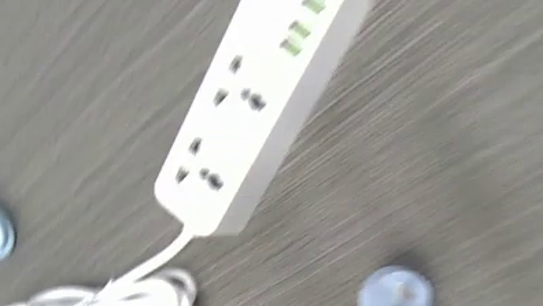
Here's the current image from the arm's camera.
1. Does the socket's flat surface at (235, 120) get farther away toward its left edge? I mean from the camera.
yes
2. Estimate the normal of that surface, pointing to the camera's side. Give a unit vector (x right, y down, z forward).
[-0.48, -0.05, -0.88]
